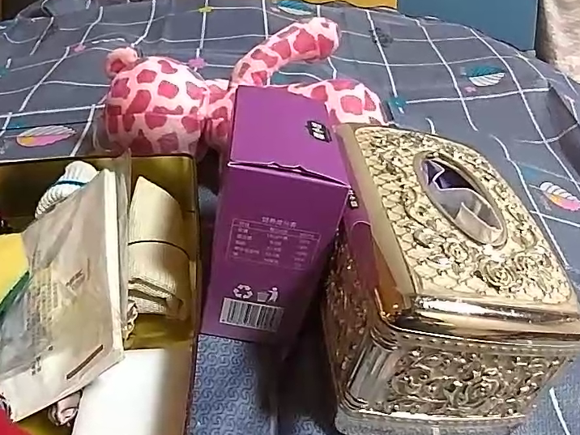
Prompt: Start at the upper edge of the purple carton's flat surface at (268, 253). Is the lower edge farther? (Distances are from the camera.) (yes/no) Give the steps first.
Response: Normal (right, down, forward): x=0.03, y=0.56, z=-0.83
Result: yes

